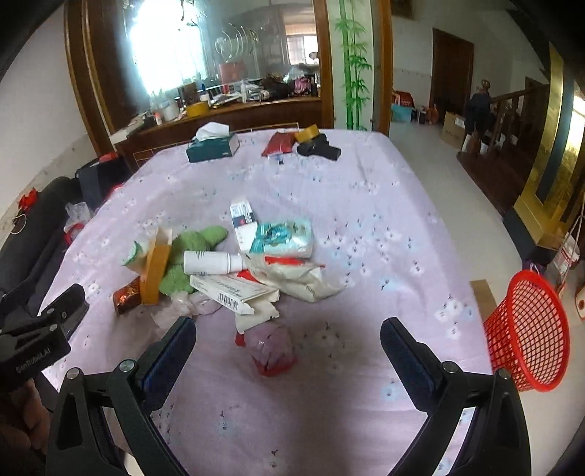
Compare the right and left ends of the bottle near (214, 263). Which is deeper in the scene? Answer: right
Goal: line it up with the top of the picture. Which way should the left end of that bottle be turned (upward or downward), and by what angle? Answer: 0 degrees
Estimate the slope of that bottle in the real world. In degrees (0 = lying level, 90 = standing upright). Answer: 26 degrees
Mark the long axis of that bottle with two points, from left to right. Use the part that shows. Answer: (183, 263) and (245, 263)
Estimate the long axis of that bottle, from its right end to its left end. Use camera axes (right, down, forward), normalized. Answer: (-0.88, -0.05, -0.47)
